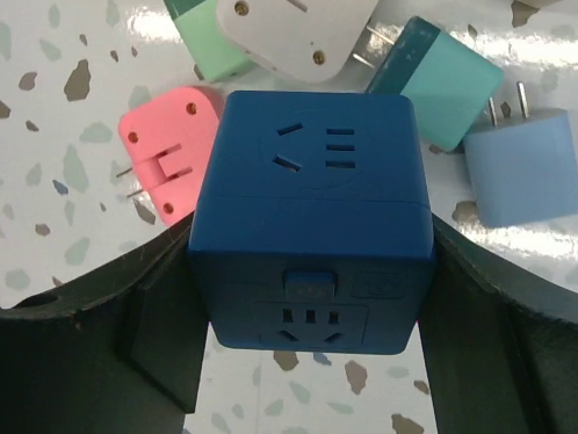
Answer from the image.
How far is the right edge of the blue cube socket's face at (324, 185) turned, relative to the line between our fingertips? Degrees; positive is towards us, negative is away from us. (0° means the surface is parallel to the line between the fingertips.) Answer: 0
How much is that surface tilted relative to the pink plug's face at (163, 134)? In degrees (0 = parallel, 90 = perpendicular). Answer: 54°
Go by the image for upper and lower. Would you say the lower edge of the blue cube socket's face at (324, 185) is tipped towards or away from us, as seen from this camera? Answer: towards
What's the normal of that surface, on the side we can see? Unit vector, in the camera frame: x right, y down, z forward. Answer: x=-0.05, y=-0.56, z=-0.83
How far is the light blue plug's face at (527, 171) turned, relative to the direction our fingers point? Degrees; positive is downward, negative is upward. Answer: -38
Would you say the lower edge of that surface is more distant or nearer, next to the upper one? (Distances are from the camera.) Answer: more distant
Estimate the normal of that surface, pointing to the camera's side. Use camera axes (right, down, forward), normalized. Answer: x=-0.27, y=0.31, z=-0.91
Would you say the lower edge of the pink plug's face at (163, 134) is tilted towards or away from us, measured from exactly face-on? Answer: away
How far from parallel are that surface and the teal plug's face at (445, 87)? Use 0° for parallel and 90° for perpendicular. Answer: 2°
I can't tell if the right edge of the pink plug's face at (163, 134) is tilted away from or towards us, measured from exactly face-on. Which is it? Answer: towards
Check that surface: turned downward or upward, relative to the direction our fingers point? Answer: up
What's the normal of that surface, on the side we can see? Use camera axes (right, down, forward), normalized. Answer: x=-0.26, y=0.32, z=-0.91
